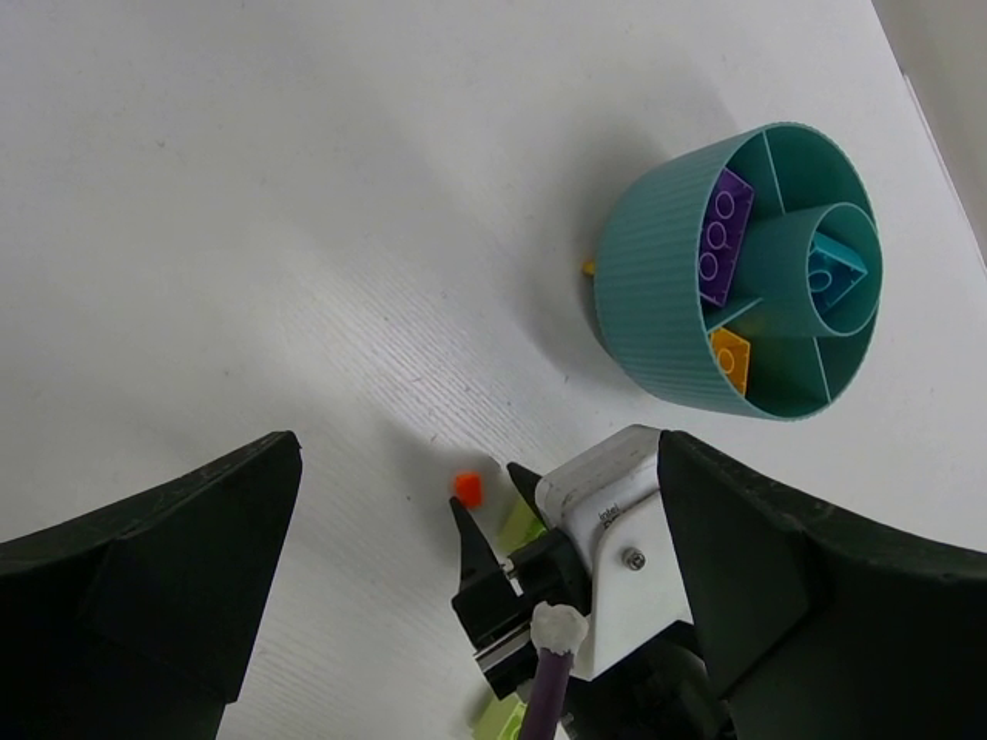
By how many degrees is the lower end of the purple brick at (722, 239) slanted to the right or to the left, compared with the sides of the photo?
to the left by 12°
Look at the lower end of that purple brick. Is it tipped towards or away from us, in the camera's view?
towards us
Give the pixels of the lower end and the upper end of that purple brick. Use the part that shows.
(708, 304) and (738, 169)
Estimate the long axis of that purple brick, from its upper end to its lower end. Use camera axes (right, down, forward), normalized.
[-0.25, 0.96, -0.10]
